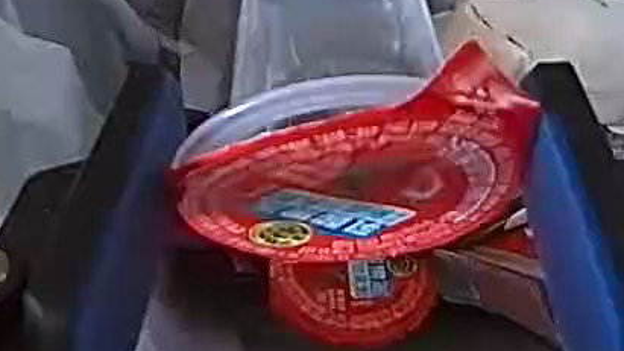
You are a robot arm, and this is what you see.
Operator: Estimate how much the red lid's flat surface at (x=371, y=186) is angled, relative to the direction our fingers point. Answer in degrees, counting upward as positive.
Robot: -23
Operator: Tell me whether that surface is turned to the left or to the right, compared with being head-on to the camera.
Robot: Right
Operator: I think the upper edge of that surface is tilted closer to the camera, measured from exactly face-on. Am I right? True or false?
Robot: True
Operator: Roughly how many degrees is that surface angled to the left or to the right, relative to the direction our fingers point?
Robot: Right by 6 degrees
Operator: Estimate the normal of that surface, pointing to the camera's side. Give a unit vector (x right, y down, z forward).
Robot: [0.08, 0.85, -0.52]
